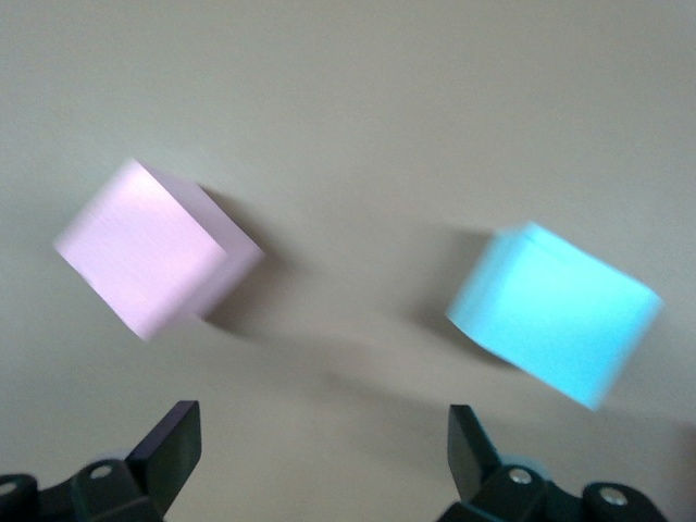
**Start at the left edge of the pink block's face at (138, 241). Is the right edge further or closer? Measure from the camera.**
closer

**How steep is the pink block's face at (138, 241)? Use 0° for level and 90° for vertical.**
1 degree

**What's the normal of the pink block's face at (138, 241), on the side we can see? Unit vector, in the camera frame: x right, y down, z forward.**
(-0.10, 0.01, -1.00)

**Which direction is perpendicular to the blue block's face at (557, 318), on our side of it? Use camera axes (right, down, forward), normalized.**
(-0.12, 0.00, -0.99)

